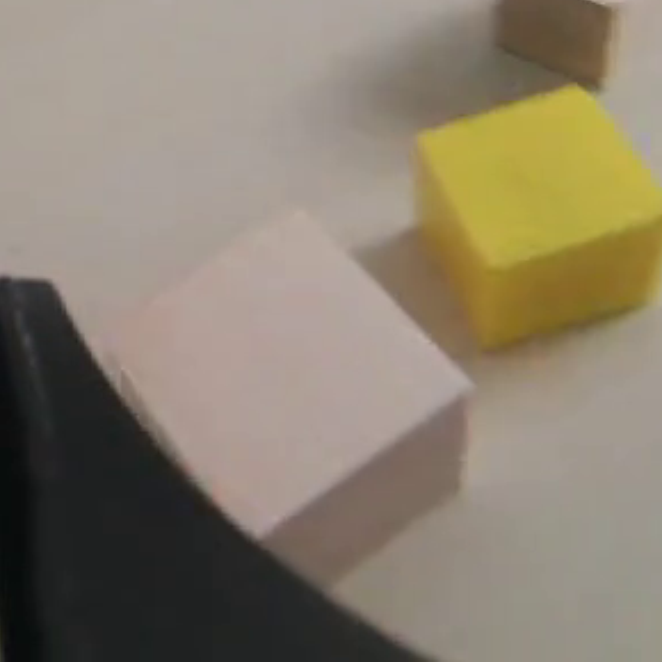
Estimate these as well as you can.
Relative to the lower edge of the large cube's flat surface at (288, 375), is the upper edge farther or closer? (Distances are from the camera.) farther
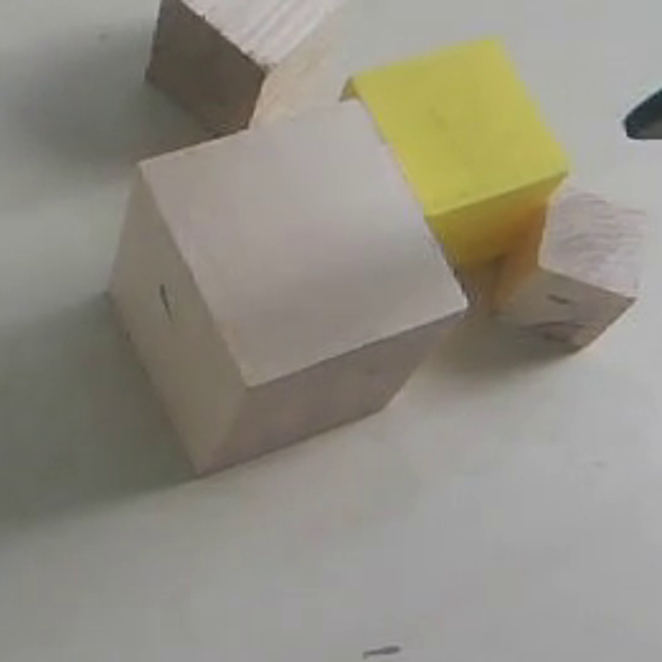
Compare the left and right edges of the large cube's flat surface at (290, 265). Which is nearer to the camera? left
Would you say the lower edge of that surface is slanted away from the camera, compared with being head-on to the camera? no
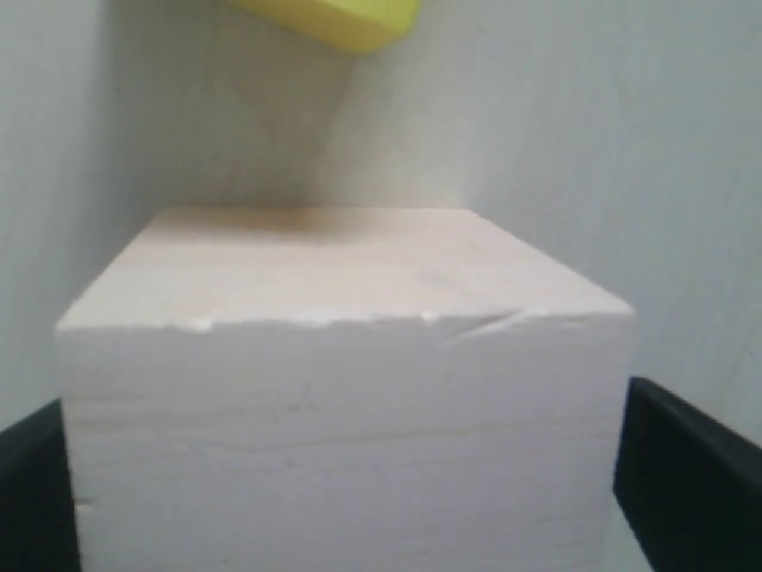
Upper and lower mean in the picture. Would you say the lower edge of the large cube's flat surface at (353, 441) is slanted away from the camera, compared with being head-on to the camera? yes
